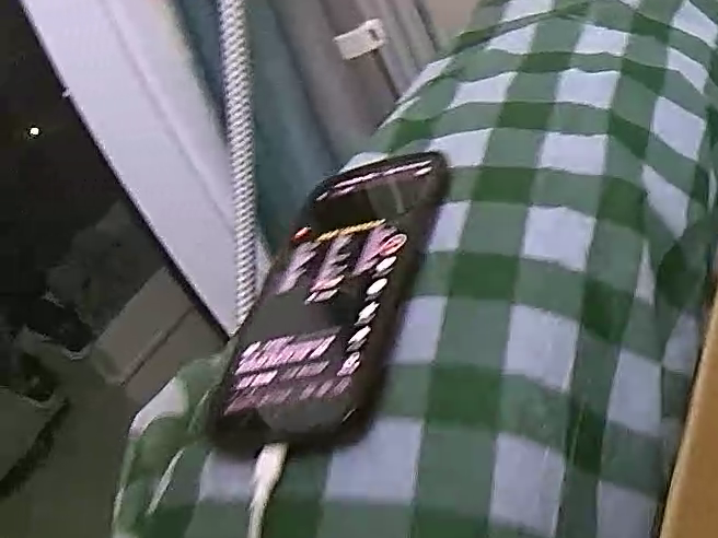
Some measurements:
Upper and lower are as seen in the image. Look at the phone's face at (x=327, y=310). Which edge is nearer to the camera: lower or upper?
The lower edge

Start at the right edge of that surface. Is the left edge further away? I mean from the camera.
Yes

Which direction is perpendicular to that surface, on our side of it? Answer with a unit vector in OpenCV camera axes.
x=-0.42, y=-0.73, z=-0.54

